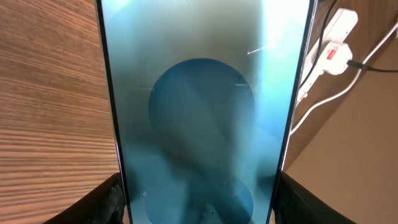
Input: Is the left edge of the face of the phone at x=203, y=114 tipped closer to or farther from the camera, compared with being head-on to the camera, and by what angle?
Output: 1° closer
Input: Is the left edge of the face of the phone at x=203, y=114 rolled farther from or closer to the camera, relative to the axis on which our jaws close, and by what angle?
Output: 0°
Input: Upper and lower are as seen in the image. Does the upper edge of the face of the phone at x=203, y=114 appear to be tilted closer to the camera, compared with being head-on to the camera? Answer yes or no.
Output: Yes
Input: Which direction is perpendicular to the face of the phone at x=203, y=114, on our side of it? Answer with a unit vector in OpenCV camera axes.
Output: x=0.00, y=0.35, z=-0.94
